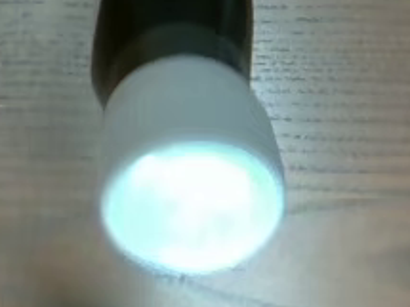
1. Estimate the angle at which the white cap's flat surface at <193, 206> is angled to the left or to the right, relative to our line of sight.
Right by 7°.
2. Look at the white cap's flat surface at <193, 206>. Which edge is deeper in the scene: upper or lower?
Lower.
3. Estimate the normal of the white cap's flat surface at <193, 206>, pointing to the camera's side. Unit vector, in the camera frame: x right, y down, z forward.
(0.11, 0.63, -0.77)
